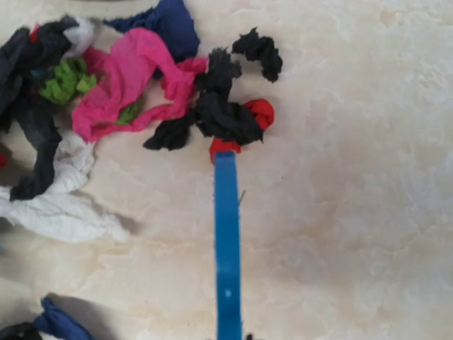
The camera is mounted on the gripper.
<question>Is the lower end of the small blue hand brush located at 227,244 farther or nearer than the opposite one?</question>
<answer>Farther.</answer>
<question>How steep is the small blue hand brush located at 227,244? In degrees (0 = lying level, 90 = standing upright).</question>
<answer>19°.</answer>
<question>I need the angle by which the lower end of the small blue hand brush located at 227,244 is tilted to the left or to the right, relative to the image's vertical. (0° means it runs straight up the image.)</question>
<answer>2° to the right.</answer>
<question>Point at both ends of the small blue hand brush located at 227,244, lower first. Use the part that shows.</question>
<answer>231,339 and 224,152</answer>
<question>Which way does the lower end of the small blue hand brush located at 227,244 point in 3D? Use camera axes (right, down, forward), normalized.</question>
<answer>[0.03, 1.00, 0.08]</answer>
